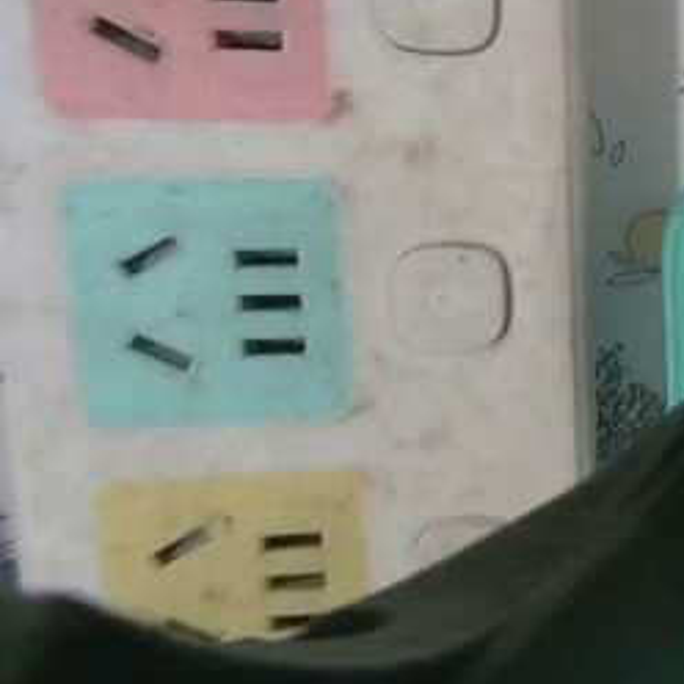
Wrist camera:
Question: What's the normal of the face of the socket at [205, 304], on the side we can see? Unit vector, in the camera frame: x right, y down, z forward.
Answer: x=-0.21, y=0.24, z=-0.95

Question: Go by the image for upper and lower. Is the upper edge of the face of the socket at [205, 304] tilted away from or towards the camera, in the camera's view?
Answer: towards the camera

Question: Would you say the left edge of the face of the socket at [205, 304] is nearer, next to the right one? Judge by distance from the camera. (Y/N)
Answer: N

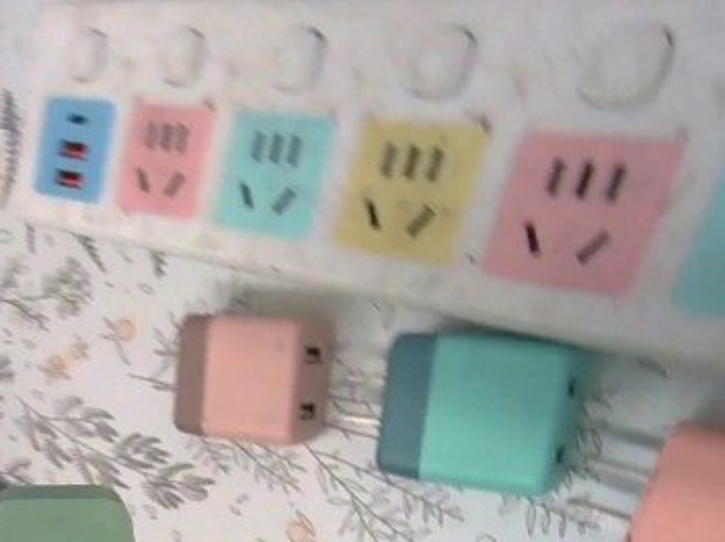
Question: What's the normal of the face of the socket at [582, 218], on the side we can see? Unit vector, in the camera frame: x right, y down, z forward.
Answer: x=-0.42, y=-0.07, z=-0.90

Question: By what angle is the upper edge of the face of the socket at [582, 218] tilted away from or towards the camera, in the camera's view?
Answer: 7 deg away from the camera

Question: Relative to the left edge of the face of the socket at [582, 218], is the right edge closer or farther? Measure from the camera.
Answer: closer

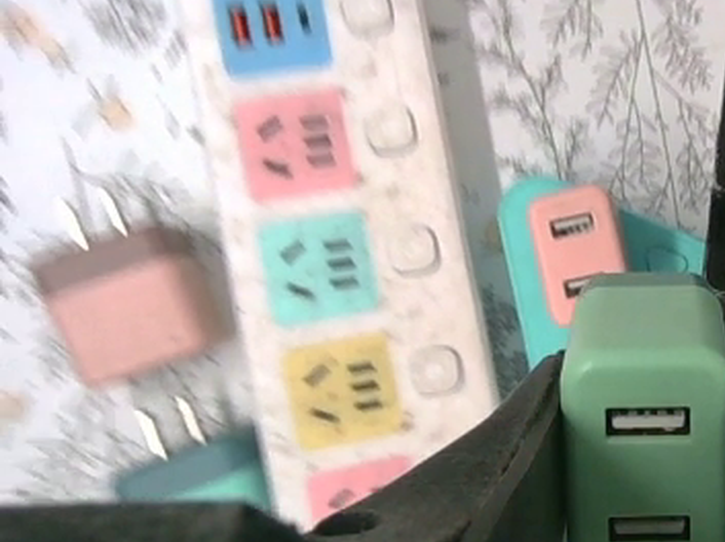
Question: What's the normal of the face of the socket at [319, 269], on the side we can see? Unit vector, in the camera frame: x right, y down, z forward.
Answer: x=-0.15, y=-0.05, z=-0.99

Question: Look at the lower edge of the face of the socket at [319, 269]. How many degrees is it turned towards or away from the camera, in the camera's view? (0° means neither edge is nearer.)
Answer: 3 deg towards the camera

